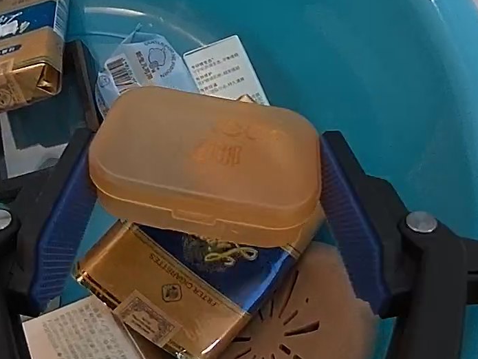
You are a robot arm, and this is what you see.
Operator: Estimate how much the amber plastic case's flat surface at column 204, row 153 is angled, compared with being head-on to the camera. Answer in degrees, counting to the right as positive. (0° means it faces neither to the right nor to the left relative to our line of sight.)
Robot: 4
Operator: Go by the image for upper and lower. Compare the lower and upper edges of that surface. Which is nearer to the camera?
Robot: the lower edge
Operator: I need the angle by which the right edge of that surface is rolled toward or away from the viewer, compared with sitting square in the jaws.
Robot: 3° away from the viewer
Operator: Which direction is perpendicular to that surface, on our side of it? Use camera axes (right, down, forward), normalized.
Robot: x=0.12, y=-0.50, z=-0.86
